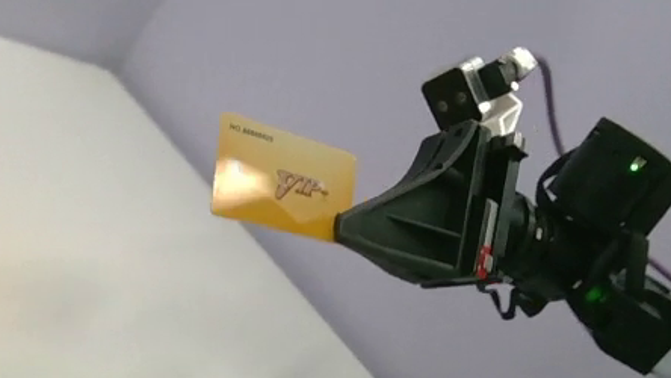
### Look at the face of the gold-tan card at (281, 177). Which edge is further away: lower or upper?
Upper.

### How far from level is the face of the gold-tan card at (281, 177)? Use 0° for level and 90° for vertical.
48°.

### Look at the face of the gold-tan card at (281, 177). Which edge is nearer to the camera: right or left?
Left.

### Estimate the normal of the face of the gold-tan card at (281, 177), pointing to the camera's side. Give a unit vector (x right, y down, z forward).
[0.52, -0.20, -0.83]

